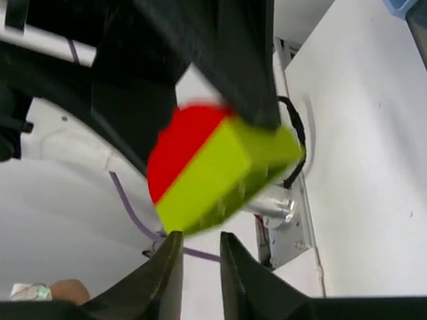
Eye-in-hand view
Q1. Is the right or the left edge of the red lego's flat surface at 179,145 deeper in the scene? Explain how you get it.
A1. Normal (right, down, forward): (-0.77, 0.03, -0.64)
Result: Left

